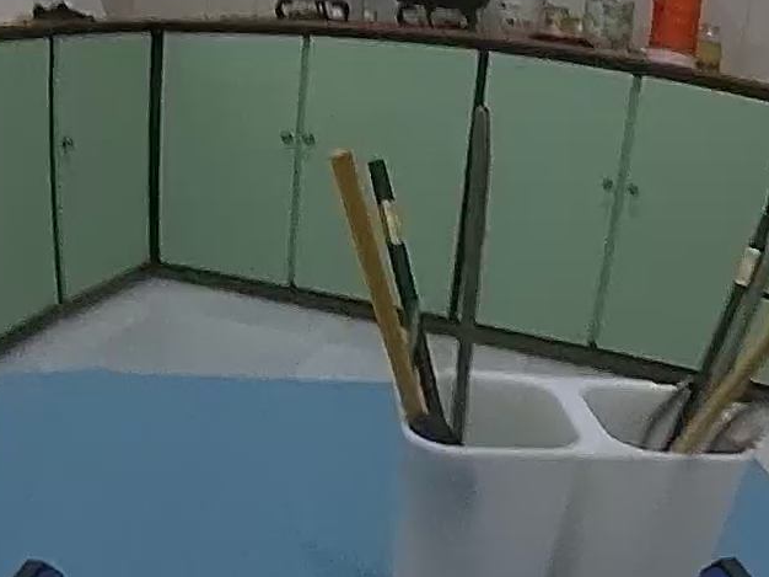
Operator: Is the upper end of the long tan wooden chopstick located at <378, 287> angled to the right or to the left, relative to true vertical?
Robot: left
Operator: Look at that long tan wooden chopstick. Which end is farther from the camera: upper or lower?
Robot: lower
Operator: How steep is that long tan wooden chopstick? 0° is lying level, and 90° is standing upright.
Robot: 70°
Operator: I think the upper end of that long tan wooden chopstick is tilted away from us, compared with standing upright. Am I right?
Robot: nope
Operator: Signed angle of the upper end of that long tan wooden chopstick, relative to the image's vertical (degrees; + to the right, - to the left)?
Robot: -16
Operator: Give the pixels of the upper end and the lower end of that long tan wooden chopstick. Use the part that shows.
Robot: <339, 150> and <417, 424>
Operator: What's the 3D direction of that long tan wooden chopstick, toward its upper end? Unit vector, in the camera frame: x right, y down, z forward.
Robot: x=-0.24, y=-0.87, z=-0.44
